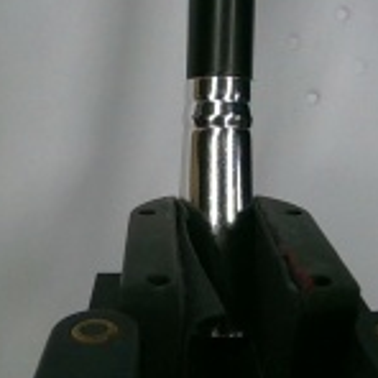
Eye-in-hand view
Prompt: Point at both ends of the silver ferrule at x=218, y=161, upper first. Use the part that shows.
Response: x=215, y=77 and x=222, y=243

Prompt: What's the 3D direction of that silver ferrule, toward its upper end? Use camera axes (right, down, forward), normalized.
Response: x=-0.05, y=-0.98, z=-0.17

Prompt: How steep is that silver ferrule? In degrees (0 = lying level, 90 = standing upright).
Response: 1 degree.

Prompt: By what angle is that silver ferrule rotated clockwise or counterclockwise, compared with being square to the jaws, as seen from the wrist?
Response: 4 degrees counterclockwise.

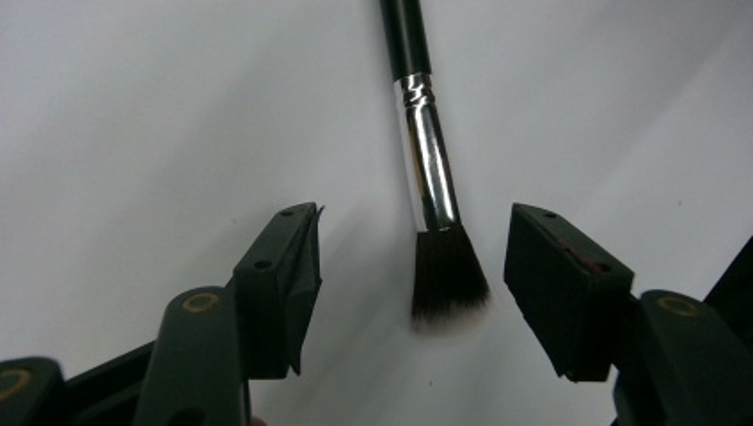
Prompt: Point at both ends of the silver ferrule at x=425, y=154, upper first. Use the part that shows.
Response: x=410, y=75 and x=439, y=229

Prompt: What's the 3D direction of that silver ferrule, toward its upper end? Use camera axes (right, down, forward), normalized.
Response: x=-0.19, y=-0.98, z=-0.08

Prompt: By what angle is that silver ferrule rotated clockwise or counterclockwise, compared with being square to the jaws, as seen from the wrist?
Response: 11 degrees counterclockwise.

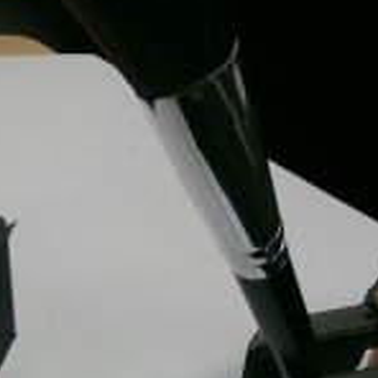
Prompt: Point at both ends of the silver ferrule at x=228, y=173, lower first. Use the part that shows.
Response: x=266, y=276 and x=189, y=69

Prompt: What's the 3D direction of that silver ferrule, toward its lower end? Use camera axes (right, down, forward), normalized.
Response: x=0.31, y=0.67, z=0.68

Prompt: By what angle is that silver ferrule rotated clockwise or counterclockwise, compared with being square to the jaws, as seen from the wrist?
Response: 24 degrees counterclockwise.

